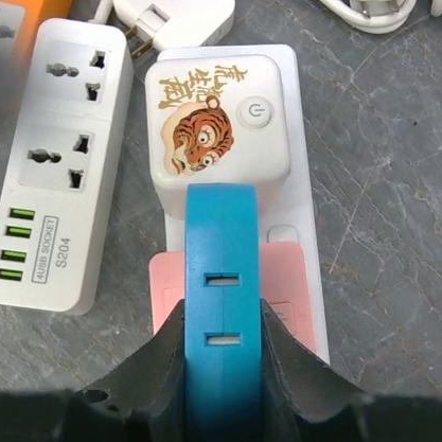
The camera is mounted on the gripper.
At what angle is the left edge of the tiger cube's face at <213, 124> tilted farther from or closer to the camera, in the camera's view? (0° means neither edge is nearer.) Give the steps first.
Normal (right, down, forward): [0.03, -0.23, -0.97]
Result: Closer by 1°.
